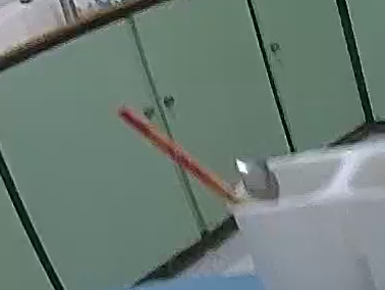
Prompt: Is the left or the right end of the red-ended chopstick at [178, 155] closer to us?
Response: left

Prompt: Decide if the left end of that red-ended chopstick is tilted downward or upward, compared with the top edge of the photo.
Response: up

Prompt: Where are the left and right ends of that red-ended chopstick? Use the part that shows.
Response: [119, 108] and [238, 202]

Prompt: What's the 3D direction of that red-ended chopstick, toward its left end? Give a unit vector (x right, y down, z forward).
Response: [-0.74, -0.59, -0.31]

